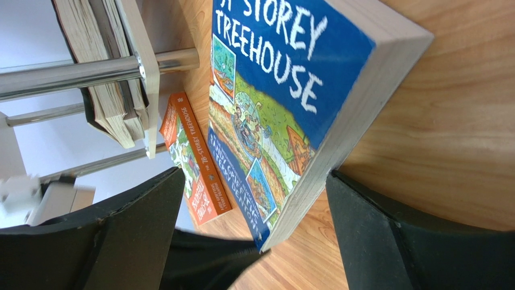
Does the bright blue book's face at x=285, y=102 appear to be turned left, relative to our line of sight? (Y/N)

Y

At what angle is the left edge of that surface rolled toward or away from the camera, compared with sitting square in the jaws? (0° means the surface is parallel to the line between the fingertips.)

away from the camera by 58°

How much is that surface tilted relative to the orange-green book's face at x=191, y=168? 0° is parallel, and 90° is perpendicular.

6°

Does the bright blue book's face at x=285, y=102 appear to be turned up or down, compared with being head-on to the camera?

down

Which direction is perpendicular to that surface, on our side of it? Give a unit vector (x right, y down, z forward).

(-0.85, 0.31, -0.43)

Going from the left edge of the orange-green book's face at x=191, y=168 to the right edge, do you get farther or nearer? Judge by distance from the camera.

nearer

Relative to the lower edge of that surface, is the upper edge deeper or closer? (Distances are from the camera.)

closer

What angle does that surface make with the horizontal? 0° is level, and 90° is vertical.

6°

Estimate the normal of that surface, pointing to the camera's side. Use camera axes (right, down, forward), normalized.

(-0.82, 0.26, -0.51)

